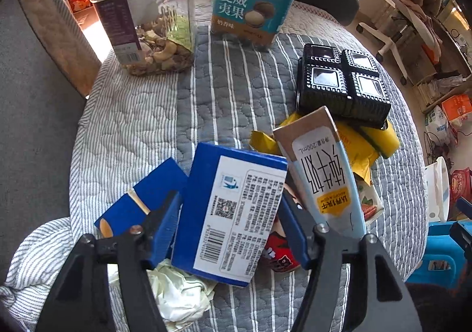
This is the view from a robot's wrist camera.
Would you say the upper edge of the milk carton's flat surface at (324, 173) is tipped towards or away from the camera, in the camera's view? Towards
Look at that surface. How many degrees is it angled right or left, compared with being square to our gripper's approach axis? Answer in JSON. {"direction": "left", "degrees": 28}
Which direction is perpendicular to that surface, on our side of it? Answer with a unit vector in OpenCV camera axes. [-0.41, 0.16, -0.90]
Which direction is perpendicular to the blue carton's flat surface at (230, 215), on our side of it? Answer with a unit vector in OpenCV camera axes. [-0.10, 0.02, -1.00]
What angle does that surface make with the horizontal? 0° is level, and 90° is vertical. 20°
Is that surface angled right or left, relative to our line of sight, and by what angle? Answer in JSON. {"direction": "left", "degrees": 8}
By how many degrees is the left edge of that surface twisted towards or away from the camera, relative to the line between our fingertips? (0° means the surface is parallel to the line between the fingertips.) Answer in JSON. {"direction": "away", "degrees": 9}
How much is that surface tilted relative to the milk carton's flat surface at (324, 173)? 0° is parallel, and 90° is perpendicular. 21°
